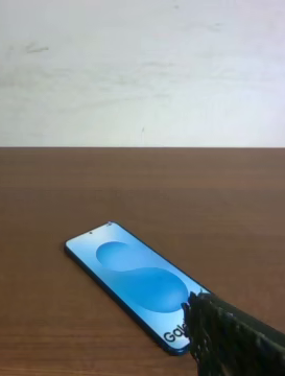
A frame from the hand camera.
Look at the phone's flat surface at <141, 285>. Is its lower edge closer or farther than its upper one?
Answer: Closer
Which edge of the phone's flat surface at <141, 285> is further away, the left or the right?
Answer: The right edge
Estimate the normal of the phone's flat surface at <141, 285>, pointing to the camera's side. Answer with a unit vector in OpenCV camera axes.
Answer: x=0.11, y=-0.87, z=-0.48
